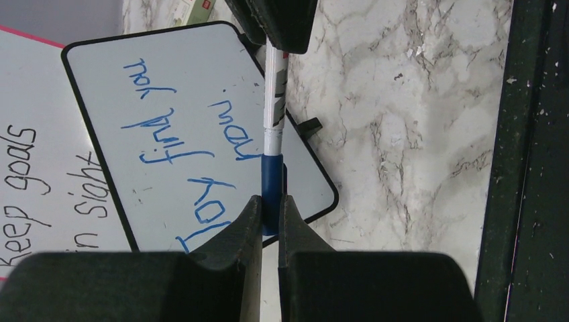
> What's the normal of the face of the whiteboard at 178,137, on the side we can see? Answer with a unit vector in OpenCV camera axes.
(0.25, -0.44, -0.86)
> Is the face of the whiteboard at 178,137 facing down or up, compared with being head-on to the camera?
up
